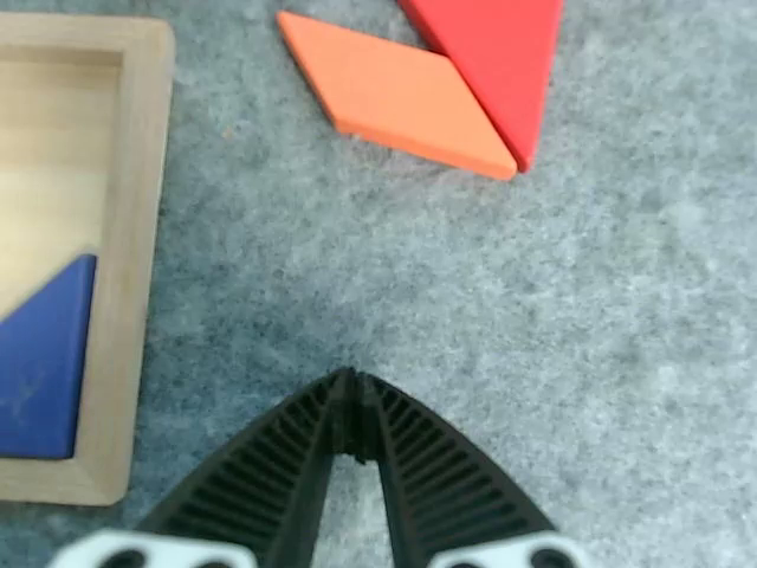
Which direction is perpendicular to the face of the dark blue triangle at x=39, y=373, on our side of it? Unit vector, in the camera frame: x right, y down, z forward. [0.00, -0.16, -0.99]
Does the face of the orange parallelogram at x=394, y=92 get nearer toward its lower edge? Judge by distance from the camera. yes
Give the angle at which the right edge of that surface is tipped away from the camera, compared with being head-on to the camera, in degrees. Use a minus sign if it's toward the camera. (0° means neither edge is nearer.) 2
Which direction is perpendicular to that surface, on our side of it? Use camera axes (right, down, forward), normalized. [0.00, -0.16, -0.99]
